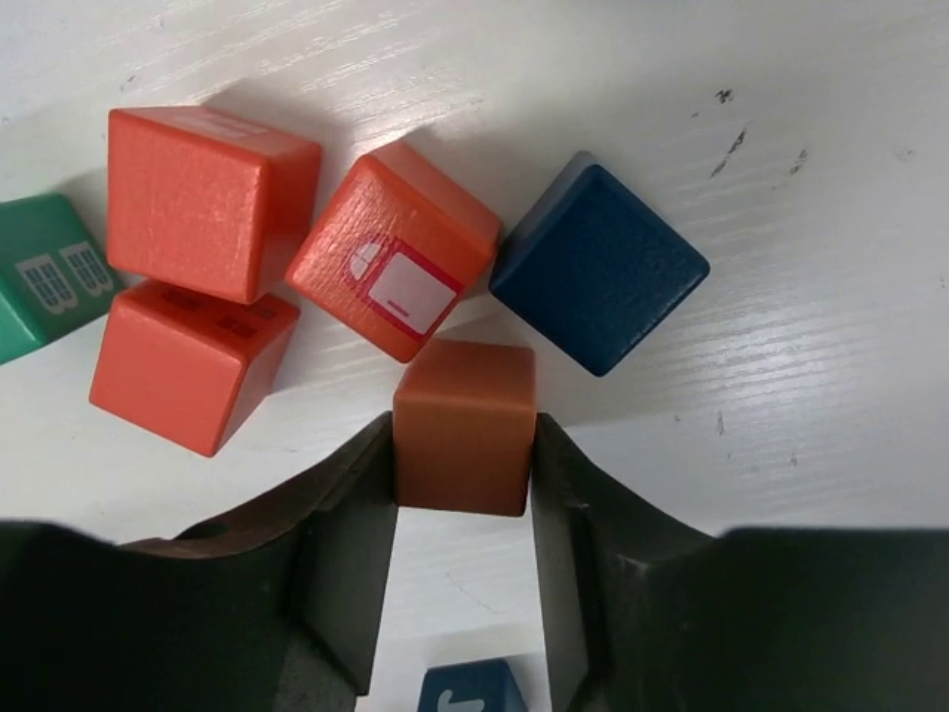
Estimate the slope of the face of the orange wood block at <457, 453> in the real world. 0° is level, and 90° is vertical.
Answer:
2 degrees
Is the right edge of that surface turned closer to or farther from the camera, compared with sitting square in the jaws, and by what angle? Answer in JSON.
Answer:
{"direction": "closer", "degrees": 6}
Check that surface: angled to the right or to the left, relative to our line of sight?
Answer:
left
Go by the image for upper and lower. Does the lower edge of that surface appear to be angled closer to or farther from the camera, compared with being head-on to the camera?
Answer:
farther
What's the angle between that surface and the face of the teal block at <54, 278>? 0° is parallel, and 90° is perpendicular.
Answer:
88 degrees
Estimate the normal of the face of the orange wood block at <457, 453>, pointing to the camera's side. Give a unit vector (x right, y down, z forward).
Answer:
(-0.13, 0.44, -0.89)
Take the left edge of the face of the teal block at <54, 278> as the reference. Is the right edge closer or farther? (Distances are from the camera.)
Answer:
farther
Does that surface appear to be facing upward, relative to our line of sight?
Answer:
yep
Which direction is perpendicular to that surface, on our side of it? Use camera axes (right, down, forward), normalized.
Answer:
(0.92, -0.30, -0.24)
